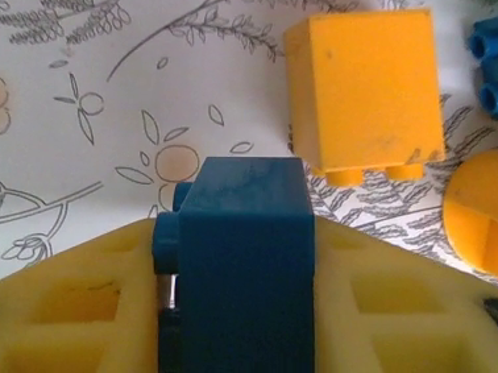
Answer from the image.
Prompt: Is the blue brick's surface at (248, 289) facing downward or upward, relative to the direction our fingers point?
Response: Upward

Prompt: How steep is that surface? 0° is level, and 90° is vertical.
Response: 9°

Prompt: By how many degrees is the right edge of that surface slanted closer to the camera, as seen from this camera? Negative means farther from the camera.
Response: 1

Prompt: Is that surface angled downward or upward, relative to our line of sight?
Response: Downward

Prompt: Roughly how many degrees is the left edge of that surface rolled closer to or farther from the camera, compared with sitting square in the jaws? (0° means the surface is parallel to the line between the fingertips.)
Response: 2° farther from the camera

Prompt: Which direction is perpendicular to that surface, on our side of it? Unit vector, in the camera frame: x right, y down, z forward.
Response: [-0.01, 0.24, -0.97]

